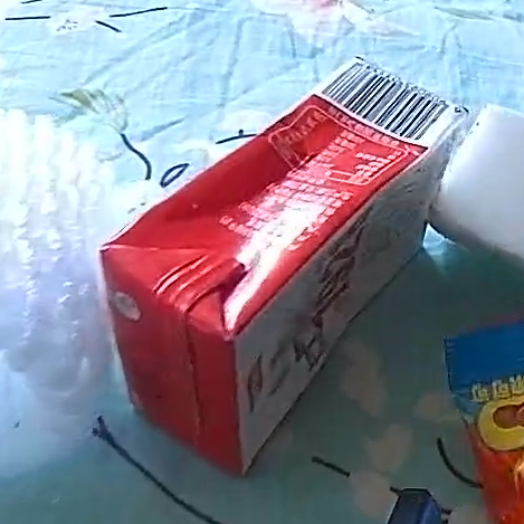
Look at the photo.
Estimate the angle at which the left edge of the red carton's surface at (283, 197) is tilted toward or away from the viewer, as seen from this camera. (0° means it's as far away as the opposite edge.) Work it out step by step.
Normal (right, down, forward): [0.04, -0.65, -0.76]
Result: 6° toward
